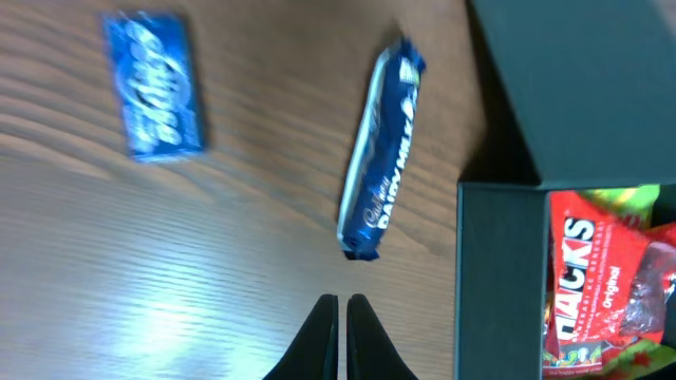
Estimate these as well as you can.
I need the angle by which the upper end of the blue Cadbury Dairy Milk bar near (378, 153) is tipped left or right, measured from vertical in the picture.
Right by 14 degrees

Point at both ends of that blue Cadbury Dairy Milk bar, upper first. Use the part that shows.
(406, 39) and (353, 259)

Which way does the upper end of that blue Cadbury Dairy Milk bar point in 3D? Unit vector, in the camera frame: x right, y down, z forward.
x=0.23, y=-0.97, z=-0.01

